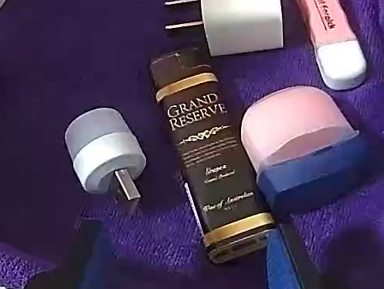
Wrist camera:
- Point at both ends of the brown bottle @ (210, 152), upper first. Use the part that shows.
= (173, 50) and (247, 255)
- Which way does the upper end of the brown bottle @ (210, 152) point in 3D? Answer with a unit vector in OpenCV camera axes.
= (-0.29, -0.85, 0.45)
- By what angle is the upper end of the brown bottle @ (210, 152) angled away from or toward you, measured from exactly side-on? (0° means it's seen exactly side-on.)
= Away by 26°.
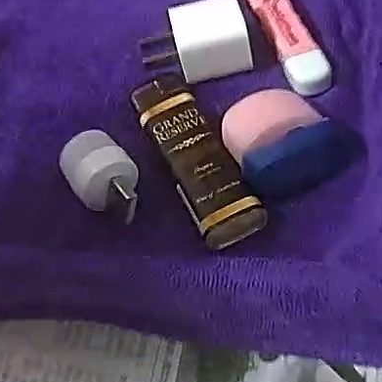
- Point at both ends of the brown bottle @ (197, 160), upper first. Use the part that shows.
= (151, 80) and (242, 240)
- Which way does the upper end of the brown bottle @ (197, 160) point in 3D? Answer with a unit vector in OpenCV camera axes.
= (-0.39, -0.73, 0.57)
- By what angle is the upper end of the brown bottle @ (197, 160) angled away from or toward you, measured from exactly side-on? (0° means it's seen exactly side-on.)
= Away by 38°.
